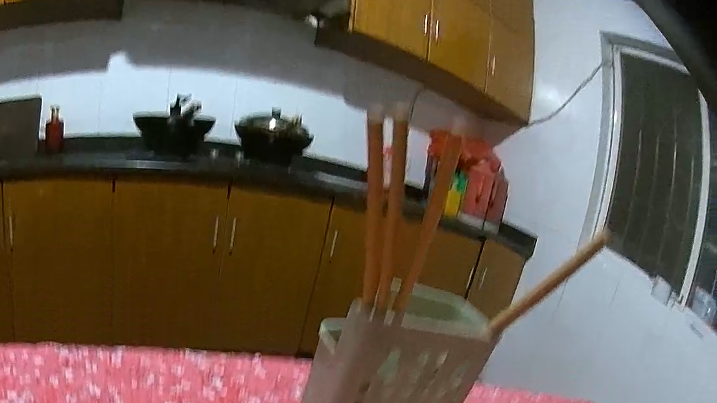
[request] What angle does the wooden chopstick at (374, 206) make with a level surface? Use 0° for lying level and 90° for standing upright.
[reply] 66°
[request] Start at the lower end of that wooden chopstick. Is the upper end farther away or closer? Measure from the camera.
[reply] Closer
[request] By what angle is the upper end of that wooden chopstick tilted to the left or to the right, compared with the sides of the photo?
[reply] 2° right
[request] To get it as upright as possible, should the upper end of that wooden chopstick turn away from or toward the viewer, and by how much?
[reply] Turn it 22° away from the viewer
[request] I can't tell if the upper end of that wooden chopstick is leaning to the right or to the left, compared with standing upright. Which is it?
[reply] Left
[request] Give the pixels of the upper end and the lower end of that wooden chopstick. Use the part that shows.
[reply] (373, 105) and (367, 307)
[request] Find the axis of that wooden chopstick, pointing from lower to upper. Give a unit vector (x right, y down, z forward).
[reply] [0.04, -0.90, -0.43]
